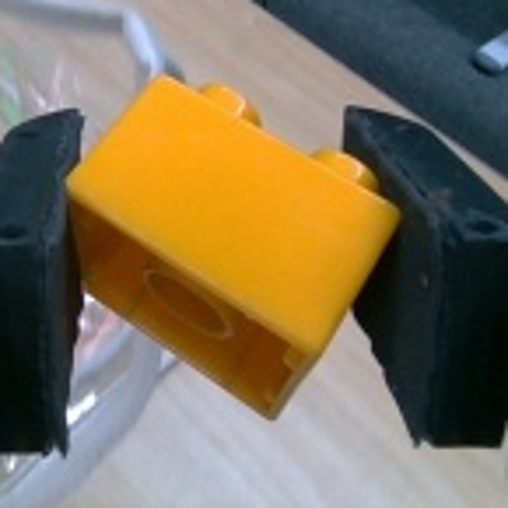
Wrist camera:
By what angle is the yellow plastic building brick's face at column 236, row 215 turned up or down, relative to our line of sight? up by 23 degrees
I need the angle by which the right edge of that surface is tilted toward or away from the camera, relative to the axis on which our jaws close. away by 1 degree
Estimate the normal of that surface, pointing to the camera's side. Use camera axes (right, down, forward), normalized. [0.15, -0.35, -0.93]
